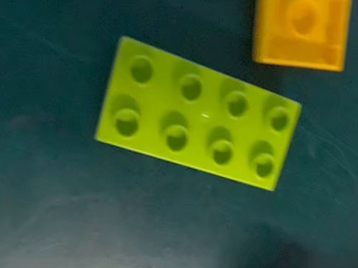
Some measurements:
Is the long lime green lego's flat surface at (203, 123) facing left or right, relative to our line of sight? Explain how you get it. Normal (right, down, forward): (0.12, 0.14, -0.98)
Result: Right.
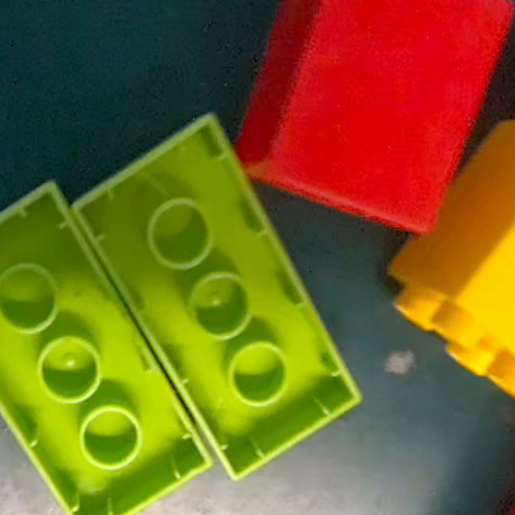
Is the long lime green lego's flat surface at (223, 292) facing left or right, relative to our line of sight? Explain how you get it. Normal (right, down, forward): (0.18, 0.27, -0.95)
Result: Right.
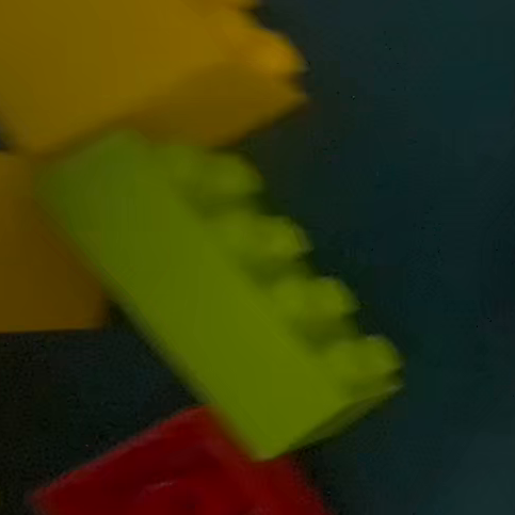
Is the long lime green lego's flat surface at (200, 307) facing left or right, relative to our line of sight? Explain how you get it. Normal (right, down, forward): (-0.40, -0.04, -0.92)
Result: Left.
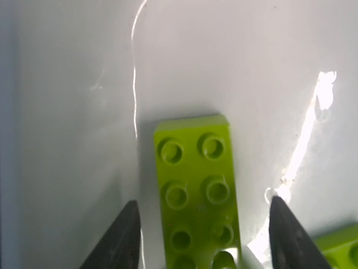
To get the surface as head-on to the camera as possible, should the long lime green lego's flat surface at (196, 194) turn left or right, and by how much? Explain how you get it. Normal (right, down, forward): (-0.07, 0.20, -0.98)
Result: 0 deg.
